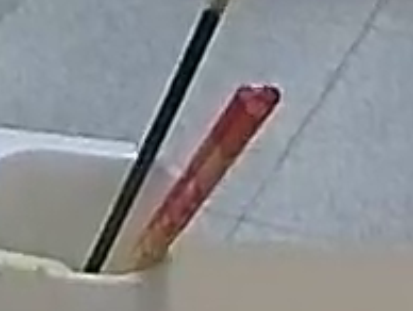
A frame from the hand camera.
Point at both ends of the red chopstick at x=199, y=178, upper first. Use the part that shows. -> x=266, y=81 and x=131, y=273
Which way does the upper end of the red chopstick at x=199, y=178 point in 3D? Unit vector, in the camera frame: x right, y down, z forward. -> [0.36, -0.53, -0.77]
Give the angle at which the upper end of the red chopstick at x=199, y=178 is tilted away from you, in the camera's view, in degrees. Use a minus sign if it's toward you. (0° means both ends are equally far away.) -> -52
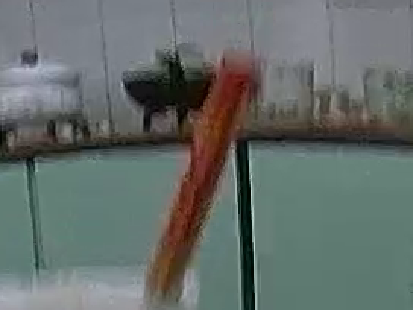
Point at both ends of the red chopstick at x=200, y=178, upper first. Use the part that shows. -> x=243, y=56 and x=157, y=303
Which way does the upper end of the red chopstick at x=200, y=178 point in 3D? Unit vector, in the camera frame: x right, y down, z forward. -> [0.29, -0.89, -0.36]
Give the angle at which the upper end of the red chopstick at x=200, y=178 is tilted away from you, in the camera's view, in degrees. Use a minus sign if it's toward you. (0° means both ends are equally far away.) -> -23
